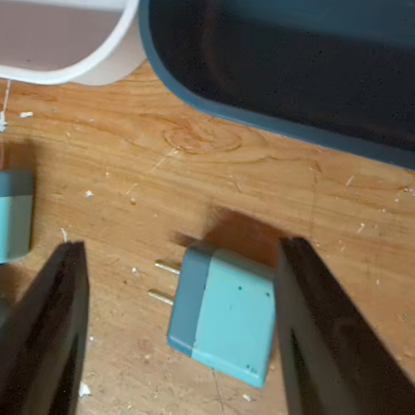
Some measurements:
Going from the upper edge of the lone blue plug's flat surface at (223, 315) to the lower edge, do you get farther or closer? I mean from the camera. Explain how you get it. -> Normal (right, down, forward): x=-0.24, y=0.07, z=-0.97
Result: farther
